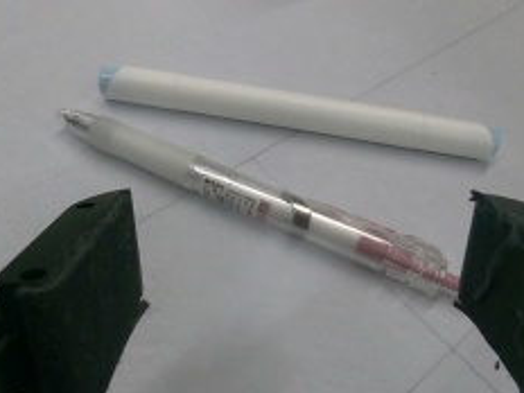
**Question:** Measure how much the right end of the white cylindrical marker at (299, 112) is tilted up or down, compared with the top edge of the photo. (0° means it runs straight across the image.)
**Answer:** Down by 9 deg

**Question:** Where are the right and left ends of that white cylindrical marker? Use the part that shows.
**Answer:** (499, 145) and (100, 80)

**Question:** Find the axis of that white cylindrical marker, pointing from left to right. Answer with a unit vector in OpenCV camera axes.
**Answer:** x=0.99, y=0.16, z=-0.04

